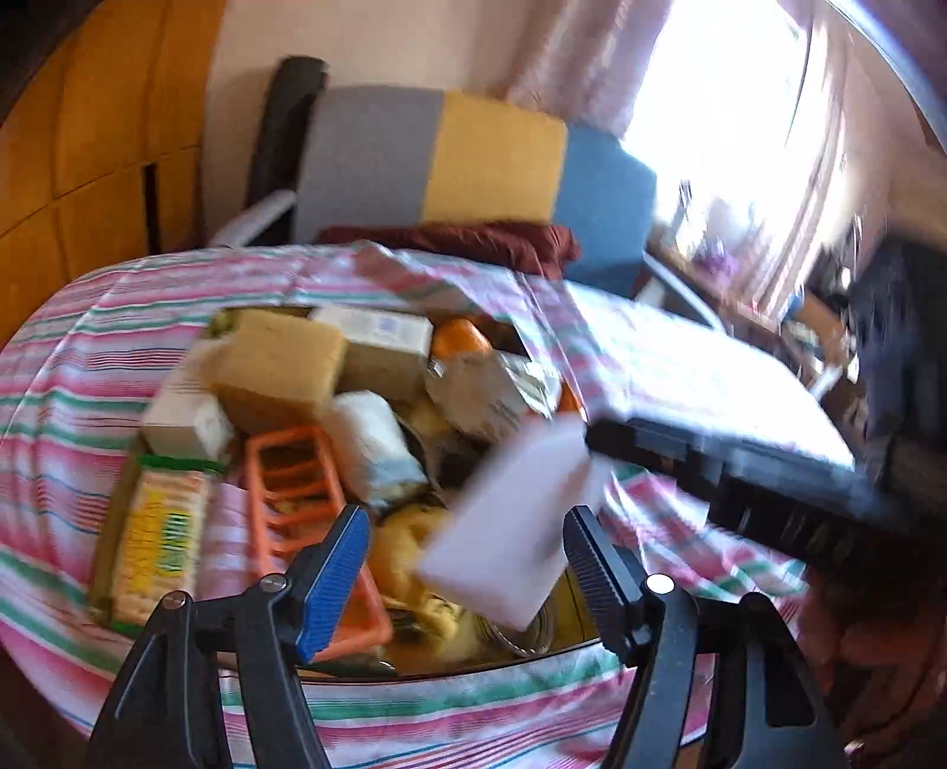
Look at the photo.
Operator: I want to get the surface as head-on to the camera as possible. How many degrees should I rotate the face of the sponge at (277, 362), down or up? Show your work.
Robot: Normal (right, down, forward): (0.34, -0.60, -0.72)
Result: turn it 41 deg down
